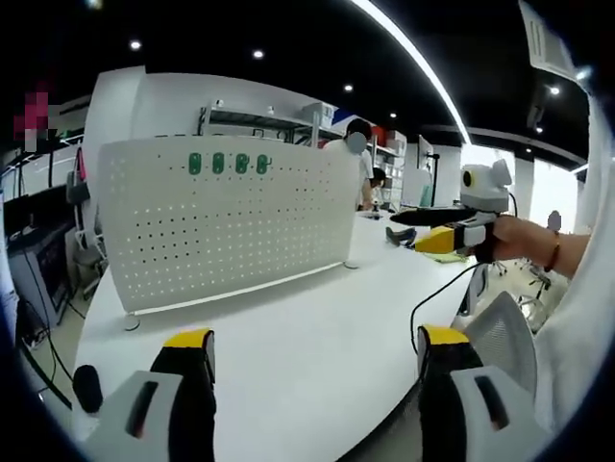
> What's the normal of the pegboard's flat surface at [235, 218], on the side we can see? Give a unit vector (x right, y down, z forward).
[0.61, 0.25, -0.75]
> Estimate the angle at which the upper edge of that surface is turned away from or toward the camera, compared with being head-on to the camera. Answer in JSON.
{"direction": "toward", "degrees": 12}
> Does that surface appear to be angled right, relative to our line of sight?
yes
